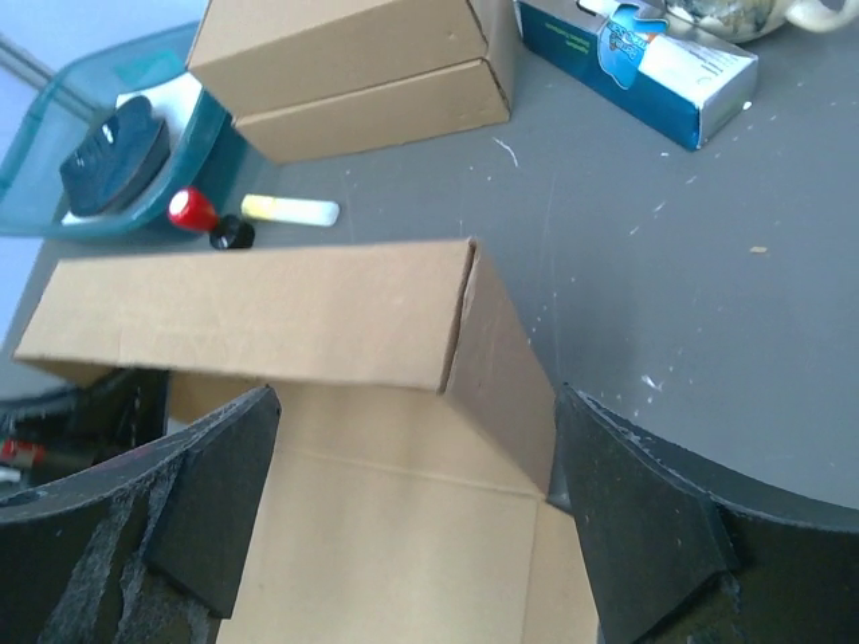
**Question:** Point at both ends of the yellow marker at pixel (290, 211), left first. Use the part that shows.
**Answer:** (240, 206) and (338, 215)

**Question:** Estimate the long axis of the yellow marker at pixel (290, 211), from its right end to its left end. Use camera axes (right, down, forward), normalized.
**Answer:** x=-0.88, y=-0.17, z=0.45

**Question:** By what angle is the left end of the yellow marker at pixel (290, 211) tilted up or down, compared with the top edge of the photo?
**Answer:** 5° up

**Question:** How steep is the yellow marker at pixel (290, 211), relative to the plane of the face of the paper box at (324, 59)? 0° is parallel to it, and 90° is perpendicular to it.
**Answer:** 9°

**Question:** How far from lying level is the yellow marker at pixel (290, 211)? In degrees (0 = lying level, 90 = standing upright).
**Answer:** 3°

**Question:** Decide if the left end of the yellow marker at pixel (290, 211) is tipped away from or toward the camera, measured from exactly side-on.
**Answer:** Away

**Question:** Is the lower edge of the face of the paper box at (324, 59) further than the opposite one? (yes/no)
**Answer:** Yes

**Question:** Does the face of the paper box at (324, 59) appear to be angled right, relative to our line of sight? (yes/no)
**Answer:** No

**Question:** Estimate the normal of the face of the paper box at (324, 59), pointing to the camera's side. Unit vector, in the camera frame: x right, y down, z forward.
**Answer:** x=-0.19, y=0.90, z=-0.39

